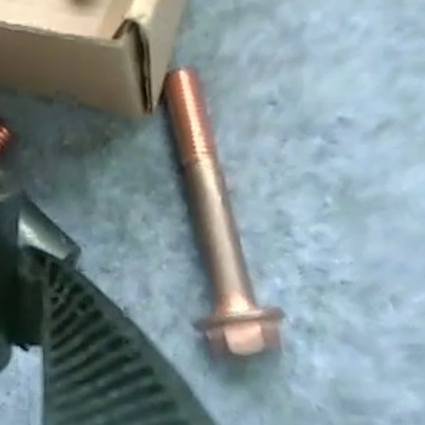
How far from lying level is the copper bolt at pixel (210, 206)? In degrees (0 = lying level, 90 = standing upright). 5 deg
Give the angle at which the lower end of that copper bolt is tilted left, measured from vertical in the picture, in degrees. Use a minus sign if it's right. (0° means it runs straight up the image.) -13
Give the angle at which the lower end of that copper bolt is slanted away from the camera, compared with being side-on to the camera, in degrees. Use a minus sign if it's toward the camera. -16
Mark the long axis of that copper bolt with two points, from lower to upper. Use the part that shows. (245, 355) and (178, 69)
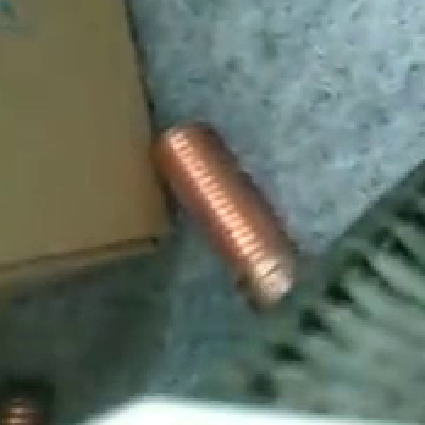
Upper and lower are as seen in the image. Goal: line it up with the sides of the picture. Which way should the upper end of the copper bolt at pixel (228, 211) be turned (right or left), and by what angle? turn it right by 35 deg
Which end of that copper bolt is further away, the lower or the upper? upper
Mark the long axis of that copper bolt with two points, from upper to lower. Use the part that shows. (171, 128) and (286, 295)
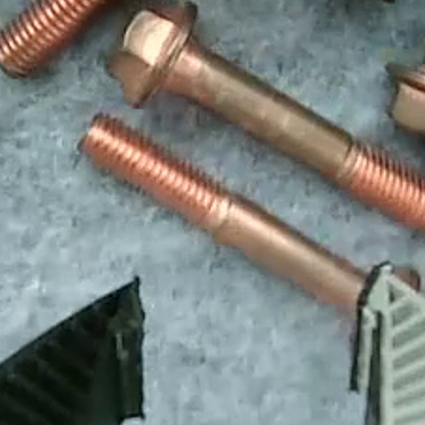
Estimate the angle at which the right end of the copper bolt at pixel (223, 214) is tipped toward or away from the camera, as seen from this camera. away by 5 deg
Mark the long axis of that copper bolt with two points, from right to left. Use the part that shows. (363, 300) and (87, 130)
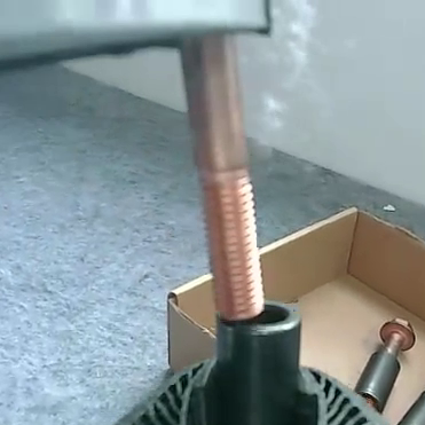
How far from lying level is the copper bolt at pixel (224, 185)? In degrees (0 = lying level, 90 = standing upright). 73 deg
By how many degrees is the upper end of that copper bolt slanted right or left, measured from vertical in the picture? left by 7 deg
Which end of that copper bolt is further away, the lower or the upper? lower
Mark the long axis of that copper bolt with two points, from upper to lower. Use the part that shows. (206, 35) and (241, 320)
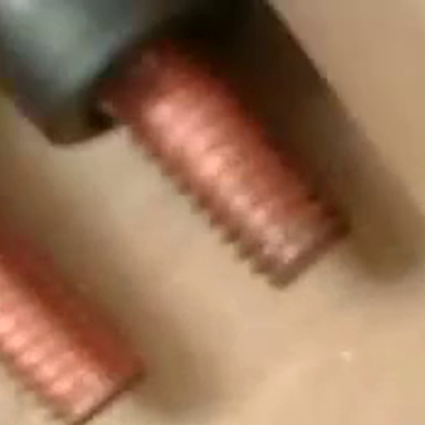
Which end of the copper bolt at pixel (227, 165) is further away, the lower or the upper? upper
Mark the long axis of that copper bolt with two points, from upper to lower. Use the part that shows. (133, 59) and (312, 261)
